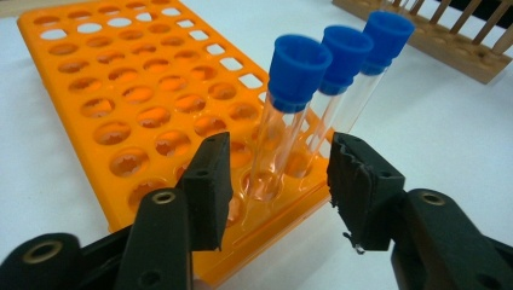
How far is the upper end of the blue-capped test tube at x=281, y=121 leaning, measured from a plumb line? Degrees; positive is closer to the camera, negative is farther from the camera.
1
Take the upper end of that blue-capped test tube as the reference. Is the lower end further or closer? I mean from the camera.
further
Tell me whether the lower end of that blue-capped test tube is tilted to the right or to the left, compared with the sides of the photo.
left
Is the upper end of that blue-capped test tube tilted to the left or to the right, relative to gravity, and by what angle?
0°
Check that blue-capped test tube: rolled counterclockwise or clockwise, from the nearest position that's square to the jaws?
CW
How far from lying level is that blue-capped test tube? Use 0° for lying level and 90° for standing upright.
89°
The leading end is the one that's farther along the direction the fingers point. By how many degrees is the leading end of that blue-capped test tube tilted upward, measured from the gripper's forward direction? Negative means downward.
-56
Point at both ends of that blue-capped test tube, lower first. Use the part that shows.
x=259, y=200 and x=306, y=37
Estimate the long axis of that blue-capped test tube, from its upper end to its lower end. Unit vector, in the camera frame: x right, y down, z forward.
x=-0.12, y=0.62, z=0.77
